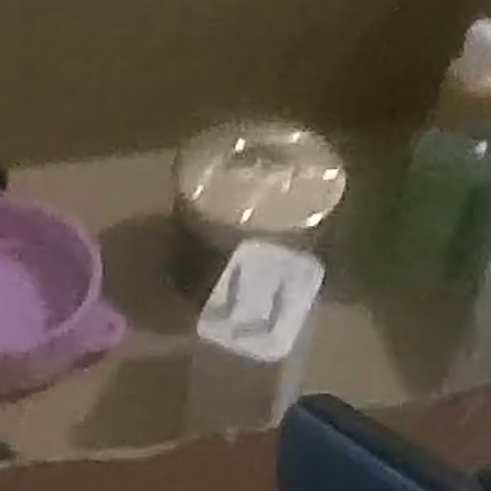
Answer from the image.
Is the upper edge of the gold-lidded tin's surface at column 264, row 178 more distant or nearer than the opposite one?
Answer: more distant
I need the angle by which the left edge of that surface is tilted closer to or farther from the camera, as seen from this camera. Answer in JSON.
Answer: {"direction": "closer", "degrees": 9}
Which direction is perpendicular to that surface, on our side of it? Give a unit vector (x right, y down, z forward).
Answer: [0.10, -0.66, -0.75]
